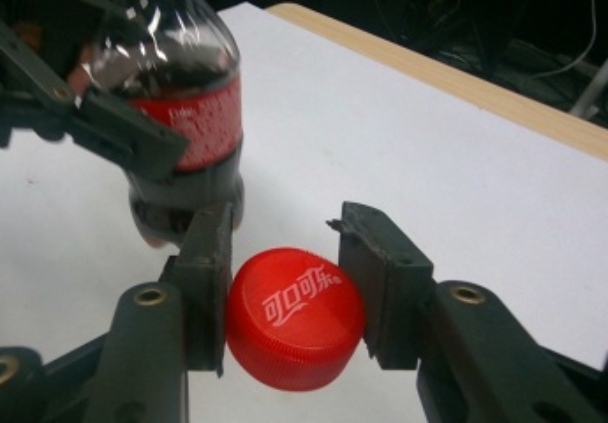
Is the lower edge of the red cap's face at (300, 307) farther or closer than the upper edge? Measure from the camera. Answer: closer
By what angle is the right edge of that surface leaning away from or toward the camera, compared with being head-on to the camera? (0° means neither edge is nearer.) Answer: away by 14 deg
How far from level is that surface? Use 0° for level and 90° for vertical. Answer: 8 deg
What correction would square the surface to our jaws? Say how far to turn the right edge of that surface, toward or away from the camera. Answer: turn it toward the camera by 6 deg
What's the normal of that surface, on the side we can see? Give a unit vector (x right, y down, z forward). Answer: x=0.21, y=-0.69, z=-0.69
